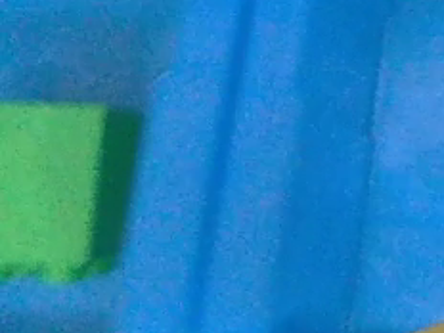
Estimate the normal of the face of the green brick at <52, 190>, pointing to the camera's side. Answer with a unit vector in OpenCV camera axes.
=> x=-0.24, y=-0.02, z=-0.97
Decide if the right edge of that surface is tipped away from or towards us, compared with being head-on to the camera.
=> Towards us
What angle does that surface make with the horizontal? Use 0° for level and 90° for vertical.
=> 1 degree
